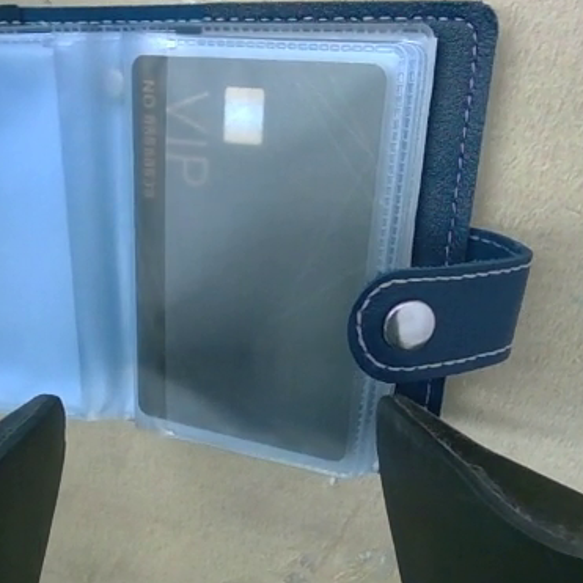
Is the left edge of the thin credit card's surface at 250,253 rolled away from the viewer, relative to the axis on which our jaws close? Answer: Yes
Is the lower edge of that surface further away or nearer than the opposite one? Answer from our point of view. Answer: Further away
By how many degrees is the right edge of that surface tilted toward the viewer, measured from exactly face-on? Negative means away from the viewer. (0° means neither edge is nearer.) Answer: 17
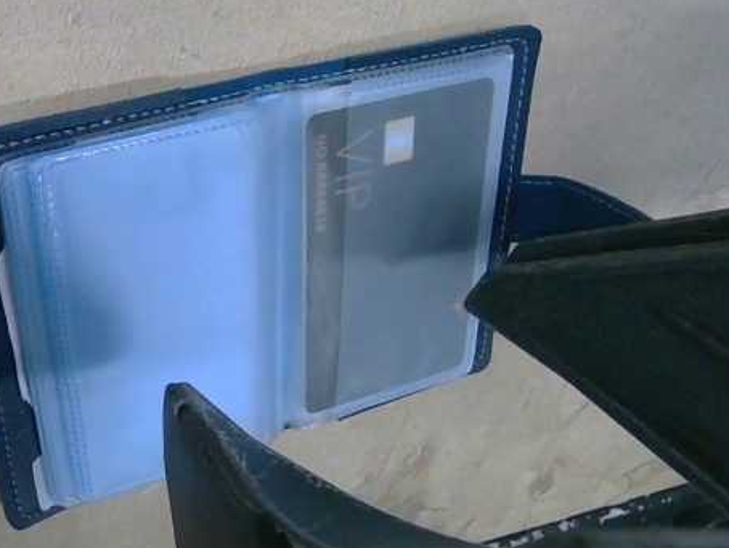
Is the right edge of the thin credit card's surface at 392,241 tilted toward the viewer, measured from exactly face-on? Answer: No
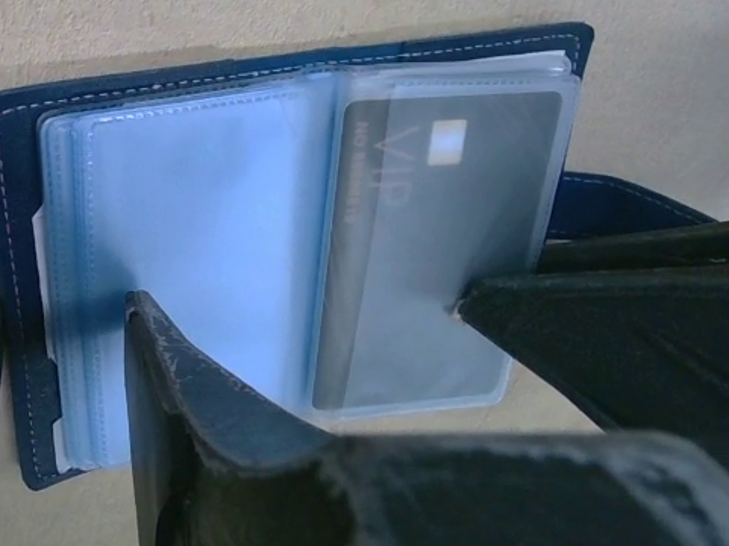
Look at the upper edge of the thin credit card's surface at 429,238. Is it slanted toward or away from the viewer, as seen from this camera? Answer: Toward the viewer
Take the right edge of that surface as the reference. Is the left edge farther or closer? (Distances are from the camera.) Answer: Closer
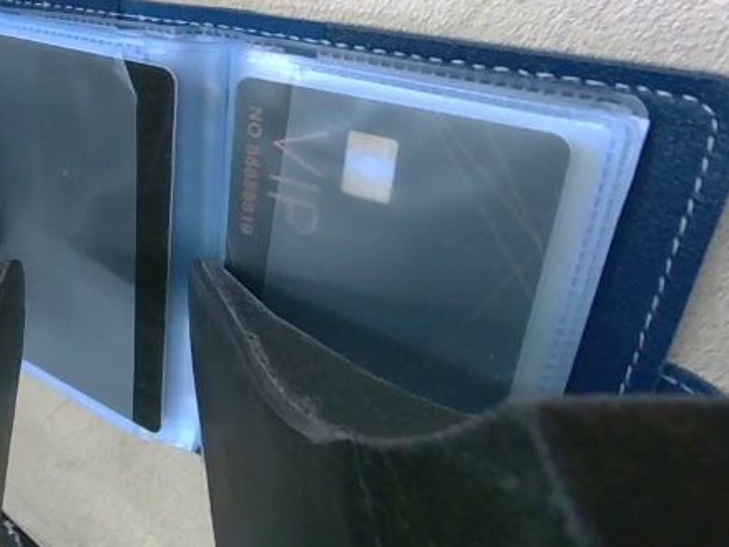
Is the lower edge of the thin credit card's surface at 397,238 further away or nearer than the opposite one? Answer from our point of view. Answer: Further away
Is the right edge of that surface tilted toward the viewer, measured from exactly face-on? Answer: Yes
